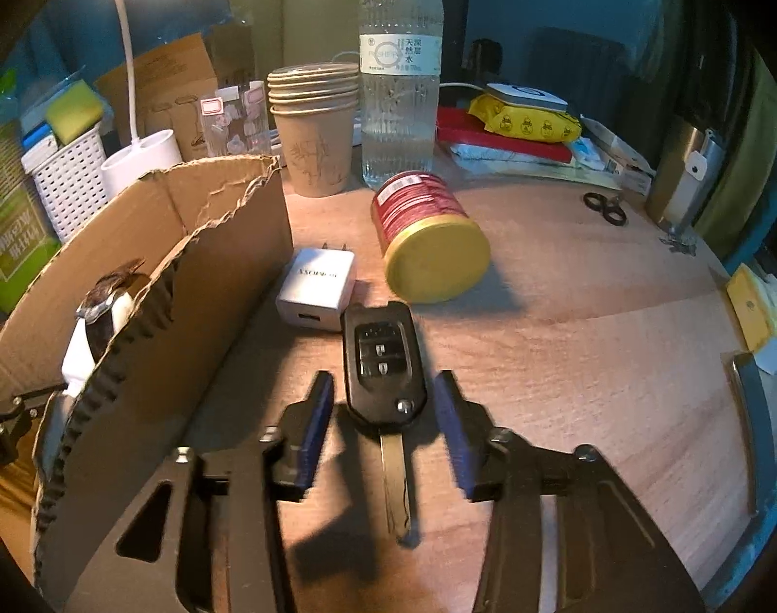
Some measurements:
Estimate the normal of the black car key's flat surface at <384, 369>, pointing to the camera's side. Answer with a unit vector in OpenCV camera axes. x=0.00, y=-0.61, z=-0.79
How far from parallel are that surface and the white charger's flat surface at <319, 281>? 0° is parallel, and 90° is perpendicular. 3 degrees.
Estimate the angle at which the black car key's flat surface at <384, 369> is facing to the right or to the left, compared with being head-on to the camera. 1 degree left.
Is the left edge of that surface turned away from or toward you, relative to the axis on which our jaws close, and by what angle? 1 degree away.
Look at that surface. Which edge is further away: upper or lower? Upper.
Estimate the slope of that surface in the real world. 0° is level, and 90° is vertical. 2 degrees.
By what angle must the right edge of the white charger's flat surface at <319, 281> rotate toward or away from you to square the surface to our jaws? Turn it 1 degree toward me.
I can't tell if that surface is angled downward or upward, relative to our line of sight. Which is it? Up.
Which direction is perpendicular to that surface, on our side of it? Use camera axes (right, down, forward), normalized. x=0.04, y=-0.61, z=-0.79
